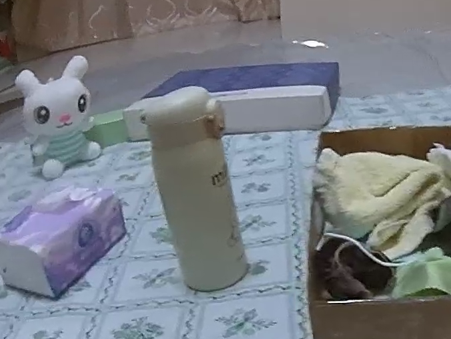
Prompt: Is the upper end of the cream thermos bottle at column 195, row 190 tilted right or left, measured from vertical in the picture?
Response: left

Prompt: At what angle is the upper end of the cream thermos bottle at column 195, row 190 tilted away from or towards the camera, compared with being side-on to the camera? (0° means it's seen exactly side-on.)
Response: 21° towards the camera

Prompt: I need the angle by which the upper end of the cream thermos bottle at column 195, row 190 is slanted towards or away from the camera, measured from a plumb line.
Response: 5° away from the camera

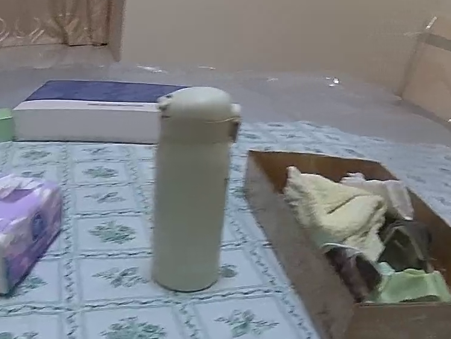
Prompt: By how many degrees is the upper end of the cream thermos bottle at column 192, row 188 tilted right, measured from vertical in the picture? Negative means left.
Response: 4

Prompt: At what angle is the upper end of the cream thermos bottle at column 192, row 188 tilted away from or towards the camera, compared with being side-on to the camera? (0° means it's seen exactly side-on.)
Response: 22° towards the camera

